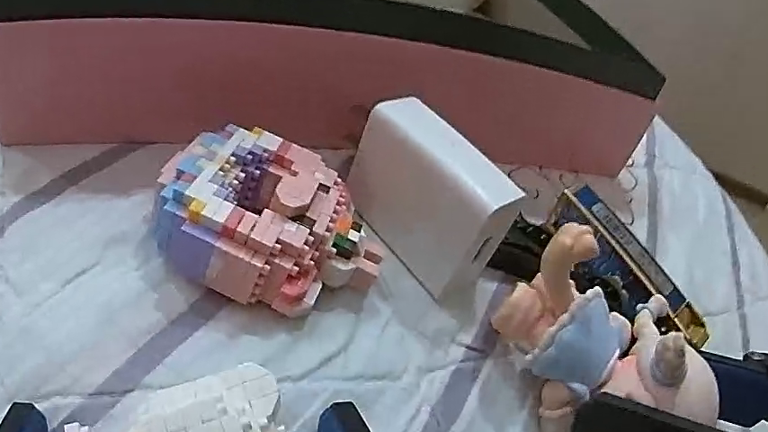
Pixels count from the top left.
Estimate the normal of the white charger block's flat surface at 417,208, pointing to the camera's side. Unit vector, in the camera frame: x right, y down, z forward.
(-0.67, 0.23, -0.70)
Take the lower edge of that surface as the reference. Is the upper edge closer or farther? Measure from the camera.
closer
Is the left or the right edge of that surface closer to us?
the right edge
